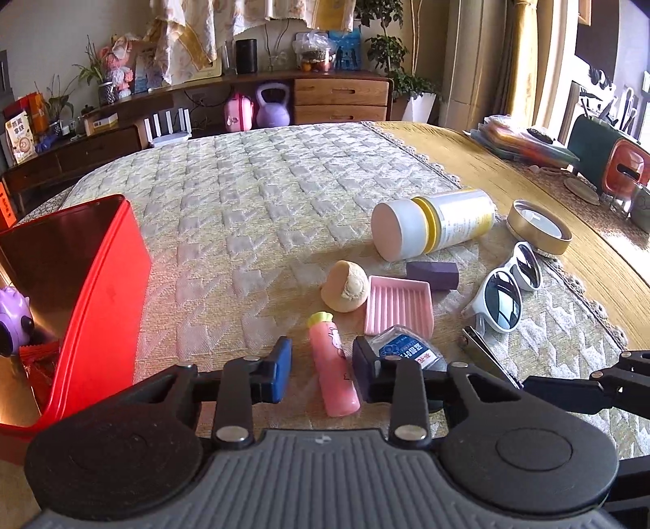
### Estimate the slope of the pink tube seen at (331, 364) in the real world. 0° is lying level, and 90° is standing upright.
5 degrees

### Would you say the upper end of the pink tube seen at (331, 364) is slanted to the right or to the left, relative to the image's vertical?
to the left

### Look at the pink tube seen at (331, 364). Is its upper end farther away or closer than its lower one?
farther away

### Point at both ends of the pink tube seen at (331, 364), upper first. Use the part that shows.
(318, 312) and (344, 416)

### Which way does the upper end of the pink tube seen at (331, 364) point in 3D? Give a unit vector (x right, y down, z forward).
(-0.21, -0.71, 0.67)

